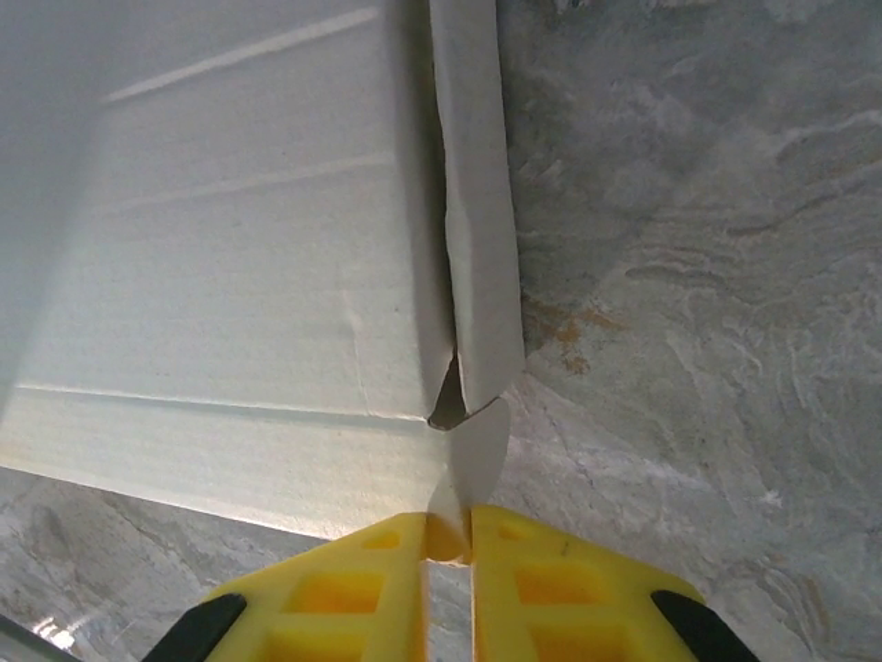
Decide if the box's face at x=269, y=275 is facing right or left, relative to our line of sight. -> left
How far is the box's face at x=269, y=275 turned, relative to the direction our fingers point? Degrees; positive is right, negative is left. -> -28
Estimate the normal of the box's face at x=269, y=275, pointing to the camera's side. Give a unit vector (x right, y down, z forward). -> (-0.45, 0.11, -0.88)
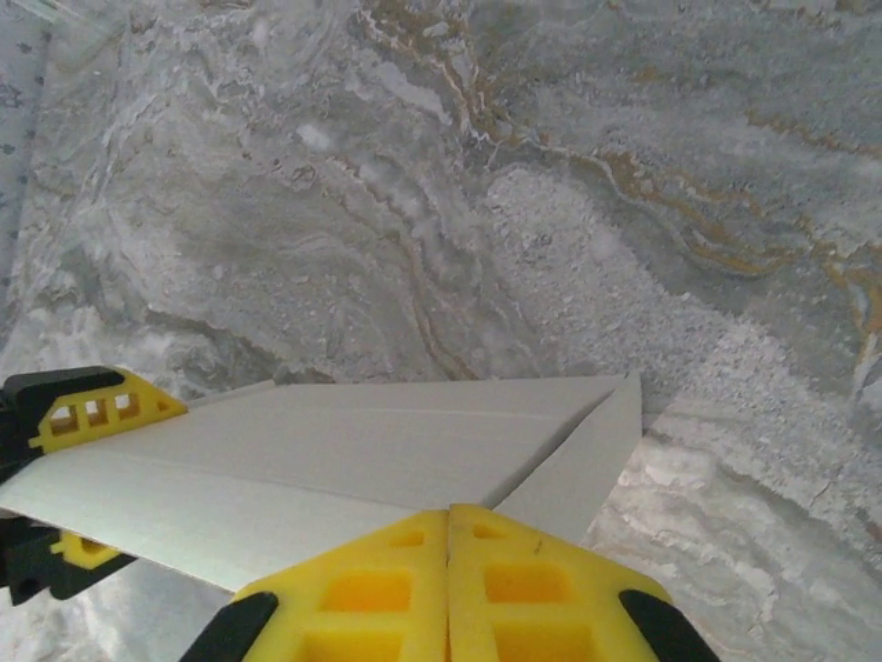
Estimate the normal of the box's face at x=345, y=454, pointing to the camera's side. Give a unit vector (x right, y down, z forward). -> (-0.13, -0.99, -0.10)
